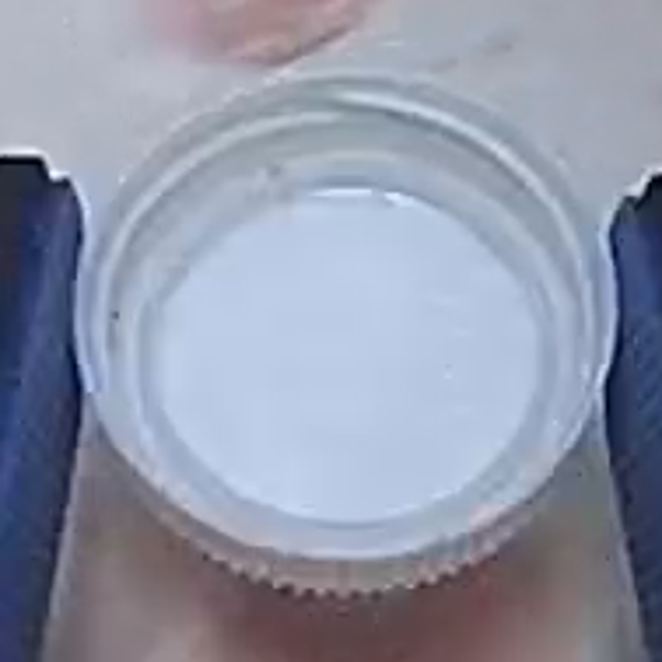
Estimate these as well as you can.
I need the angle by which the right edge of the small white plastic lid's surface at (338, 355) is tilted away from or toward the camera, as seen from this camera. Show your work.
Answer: Normal (right, down, forward): [0.03, -0.39, -0.92]
Result: Away by 2 deg.
